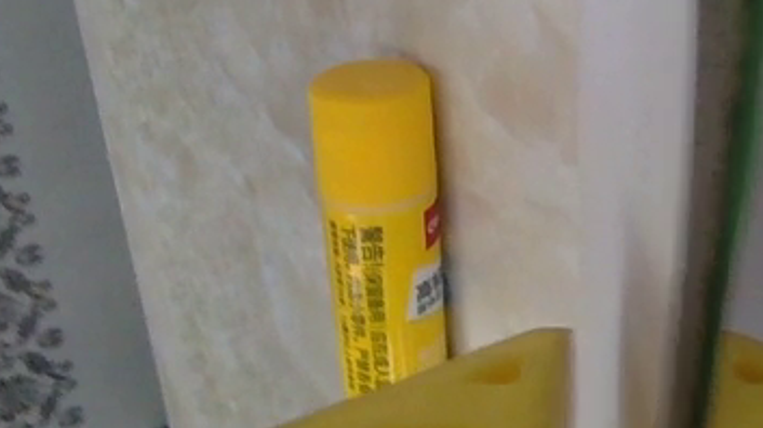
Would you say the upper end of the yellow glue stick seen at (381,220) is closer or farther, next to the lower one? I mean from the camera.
Closer
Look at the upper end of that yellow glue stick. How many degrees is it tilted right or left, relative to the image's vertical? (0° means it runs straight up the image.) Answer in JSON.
{"direction": "left", "degrees": 5}
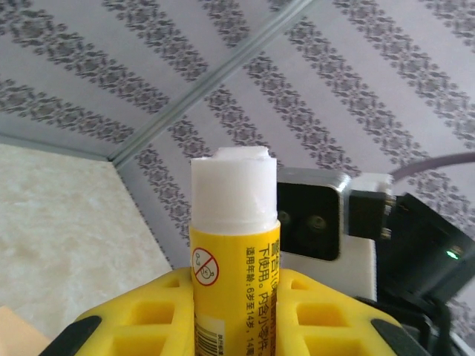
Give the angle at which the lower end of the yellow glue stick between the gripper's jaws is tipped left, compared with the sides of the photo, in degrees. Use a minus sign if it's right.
-1
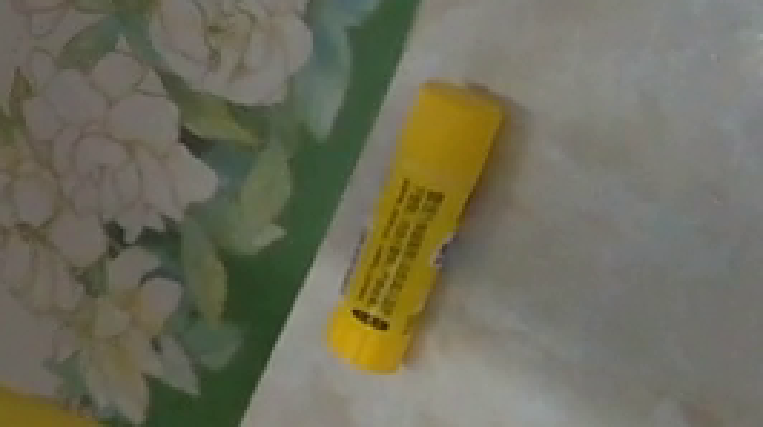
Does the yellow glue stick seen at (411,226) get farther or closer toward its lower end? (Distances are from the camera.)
Farther
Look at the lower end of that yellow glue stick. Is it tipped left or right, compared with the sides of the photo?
Left
